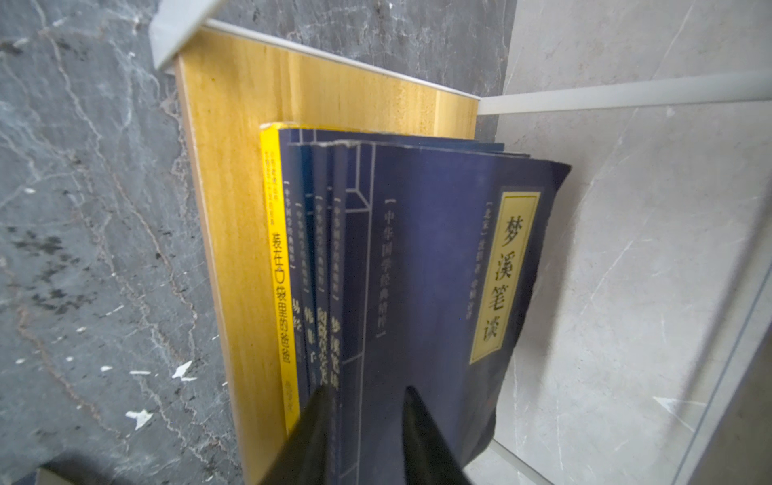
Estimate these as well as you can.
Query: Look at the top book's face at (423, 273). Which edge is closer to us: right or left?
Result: The left edge.
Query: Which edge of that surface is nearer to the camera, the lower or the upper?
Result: The upper edge.
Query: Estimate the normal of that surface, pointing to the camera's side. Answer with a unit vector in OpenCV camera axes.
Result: [0.62, 0.26, -0.74]
